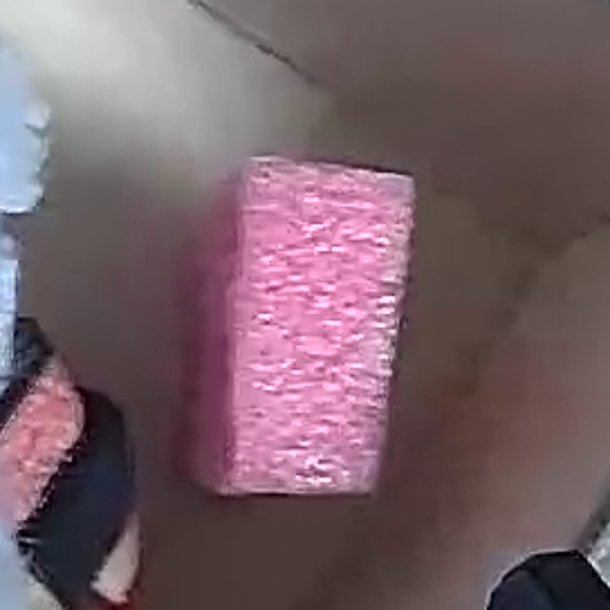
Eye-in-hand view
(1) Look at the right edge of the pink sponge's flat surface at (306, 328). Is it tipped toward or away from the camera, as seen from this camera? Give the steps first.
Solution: Normal (right, down, forward): [0.21, -0.08, -0.97]
Result: away from the camera
